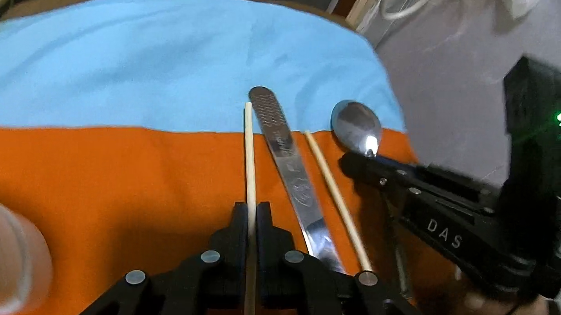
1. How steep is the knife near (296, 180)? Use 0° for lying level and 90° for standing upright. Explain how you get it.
Ends: upper (257, 85); lower (330, 276)
Axis, lower to upper (right, down, forward): (-0.33, -0.86, 0.38)
Up: (0.41, -0.46, -0.78)
Result: 2°.
